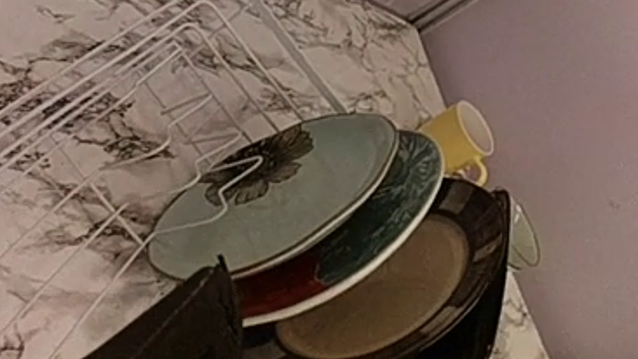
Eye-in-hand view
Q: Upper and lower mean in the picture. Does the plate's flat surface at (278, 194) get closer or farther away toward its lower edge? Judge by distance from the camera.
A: Closer.
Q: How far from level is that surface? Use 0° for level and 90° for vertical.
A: 75°.
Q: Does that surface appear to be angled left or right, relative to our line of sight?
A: Left.
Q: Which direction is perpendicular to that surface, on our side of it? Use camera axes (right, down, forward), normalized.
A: (-0.44, -0.80, -0.40)
